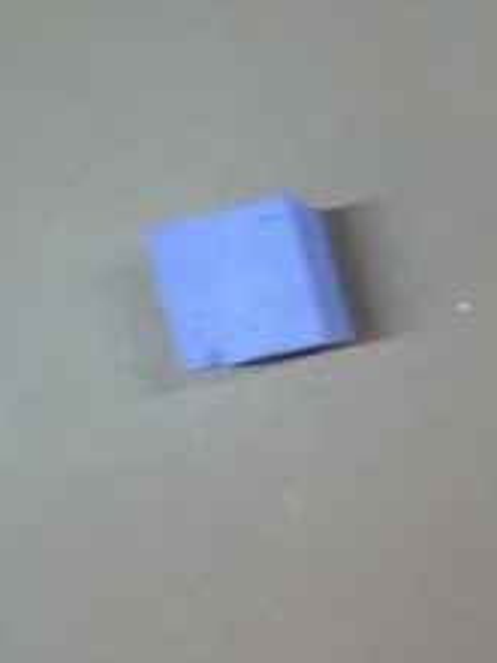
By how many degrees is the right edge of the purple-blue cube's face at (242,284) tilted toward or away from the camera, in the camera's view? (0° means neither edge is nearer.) 16° toward the camera
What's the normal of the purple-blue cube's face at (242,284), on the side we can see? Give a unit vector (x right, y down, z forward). x=-0.27, y=0.00, z=-0.96
